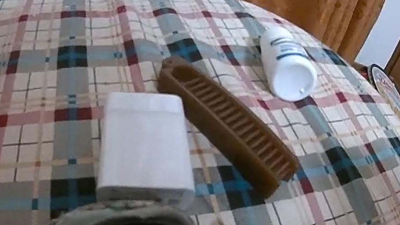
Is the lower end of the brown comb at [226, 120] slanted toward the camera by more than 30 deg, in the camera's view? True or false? false
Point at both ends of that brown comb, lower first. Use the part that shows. [283, 185] and [164, 60]
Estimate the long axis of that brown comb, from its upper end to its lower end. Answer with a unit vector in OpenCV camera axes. x=0.63, y=0.66, z=-0.41
